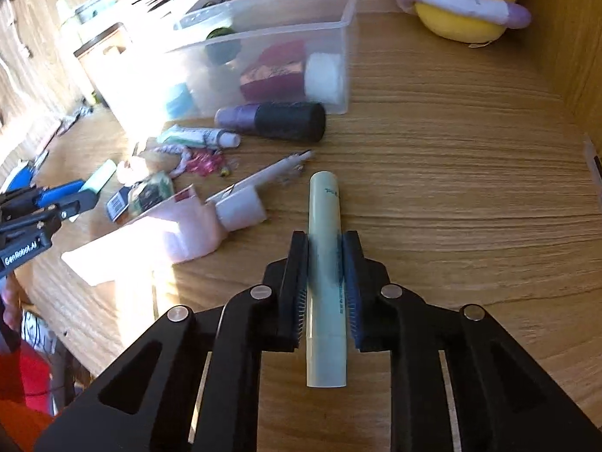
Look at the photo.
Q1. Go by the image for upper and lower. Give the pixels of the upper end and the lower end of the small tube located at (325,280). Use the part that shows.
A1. (324,171) and (325,387)

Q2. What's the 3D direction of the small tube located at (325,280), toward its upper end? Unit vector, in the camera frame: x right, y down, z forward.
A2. (0.04, -0.86, 0.51)

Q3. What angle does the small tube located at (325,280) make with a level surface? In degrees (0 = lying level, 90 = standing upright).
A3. 1°

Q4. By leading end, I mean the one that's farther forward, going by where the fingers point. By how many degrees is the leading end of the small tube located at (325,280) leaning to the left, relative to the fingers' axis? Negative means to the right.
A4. 0

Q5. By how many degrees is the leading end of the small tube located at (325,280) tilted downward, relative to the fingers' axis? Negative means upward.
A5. -33

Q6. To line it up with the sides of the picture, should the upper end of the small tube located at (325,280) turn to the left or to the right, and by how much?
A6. 0°

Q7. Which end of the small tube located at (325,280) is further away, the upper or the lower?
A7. upper

